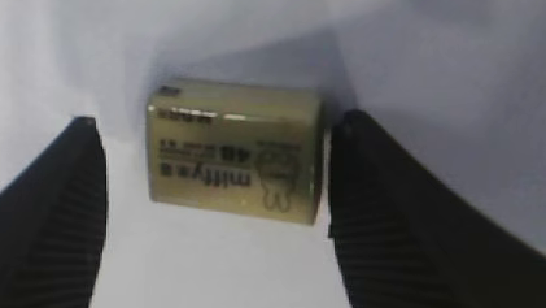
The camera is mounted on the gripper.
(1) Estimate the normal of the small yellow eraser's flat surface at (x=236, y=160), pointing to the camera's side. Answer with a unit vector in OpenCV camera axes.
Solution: (-0.21, 0.41, -0.89)
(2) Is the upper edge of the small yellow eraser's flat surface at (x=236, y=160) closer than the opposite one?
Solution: Yes
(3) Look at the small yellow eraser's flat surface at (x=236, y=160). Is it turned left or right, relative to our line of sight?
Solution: Left
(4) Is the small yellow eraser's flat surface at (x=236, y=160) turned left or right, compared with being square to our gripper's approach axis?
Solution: Left
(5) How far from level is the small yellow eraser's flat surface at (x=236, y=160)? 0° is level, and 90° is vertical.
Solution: 7°
